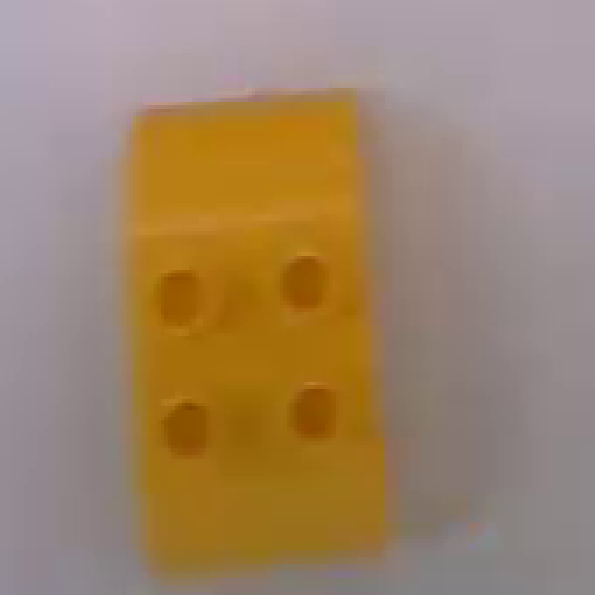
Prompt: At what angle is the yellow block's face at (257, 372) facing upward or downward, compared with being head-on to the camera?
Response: 17° downward.

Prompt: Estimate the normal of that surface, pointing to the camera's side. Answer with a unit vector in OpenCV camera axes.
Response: [0.02, 0.25, -0.97]

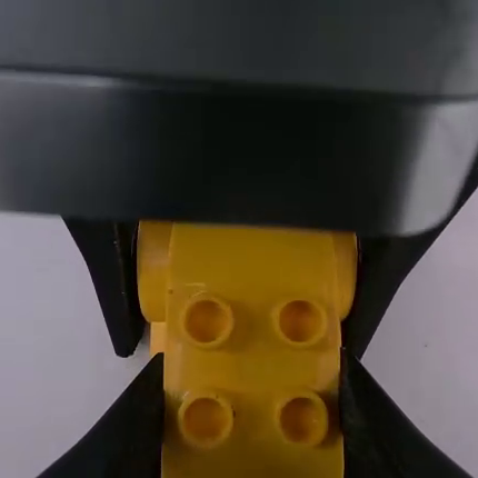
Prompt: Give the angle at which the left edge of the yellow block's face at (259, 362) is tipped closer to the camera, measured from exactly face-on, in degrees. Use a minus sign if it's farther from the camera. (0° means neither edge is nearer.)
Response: 4

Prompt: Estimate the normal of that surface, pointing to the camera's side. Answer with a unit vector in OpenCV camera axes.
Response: [0.02, -0.19, -0.98]

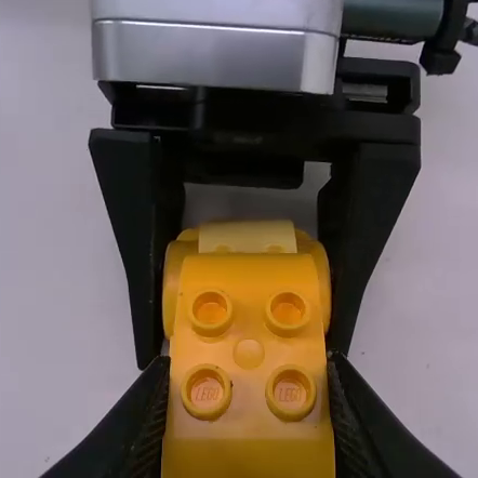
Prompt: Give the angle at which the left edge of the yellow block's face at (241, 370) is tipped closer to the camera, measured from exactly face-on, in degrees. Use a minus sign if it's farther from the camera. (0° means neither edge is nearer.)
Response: -1

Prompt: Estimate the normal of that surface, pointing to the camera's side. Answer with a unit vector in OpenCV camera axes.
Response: [-0.02, -0.50, -0.87]

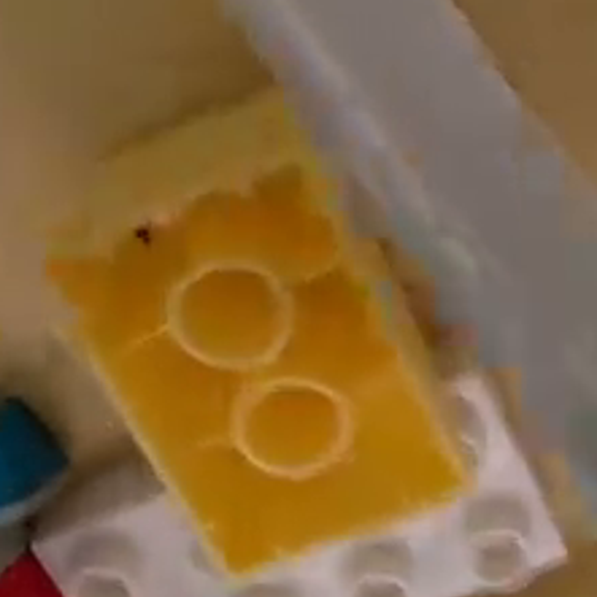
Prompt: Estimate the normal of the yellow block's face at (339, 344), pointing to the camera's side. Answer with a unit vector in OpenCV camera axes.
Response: [0.02, 0.44, -0.90]

